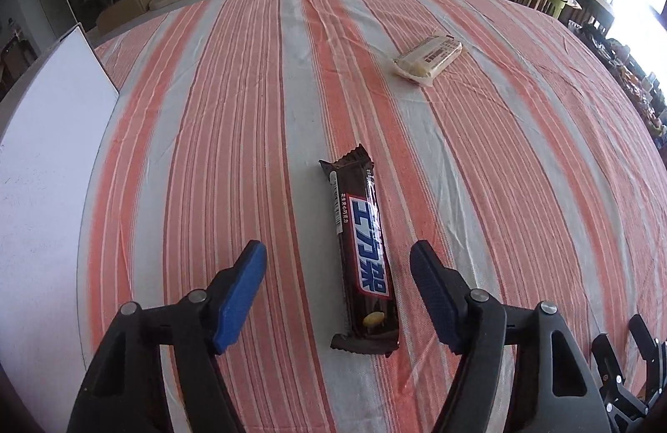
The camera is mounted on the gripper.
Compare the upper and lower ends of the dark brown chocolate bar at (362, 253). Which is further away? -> Upper.
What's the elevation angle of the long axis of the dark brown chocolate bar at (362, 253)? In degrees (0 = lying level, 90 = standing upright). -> 2 degrees.
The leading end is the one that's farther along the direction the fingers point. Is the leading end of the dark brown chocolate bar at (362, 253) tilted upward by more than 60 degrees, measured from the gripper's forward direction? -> No.
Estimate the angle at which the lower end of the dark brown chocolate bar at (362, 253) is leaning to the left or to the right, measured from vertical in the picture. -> Right by 9 degrees.
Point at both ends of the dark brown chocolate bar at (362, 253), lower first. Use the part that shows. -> (377, 357) and (344, 146)
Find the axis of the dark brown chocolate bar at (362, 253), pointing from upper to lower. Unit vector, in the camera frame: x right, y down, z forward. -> x=0.11, y=0.93, z=-0.36
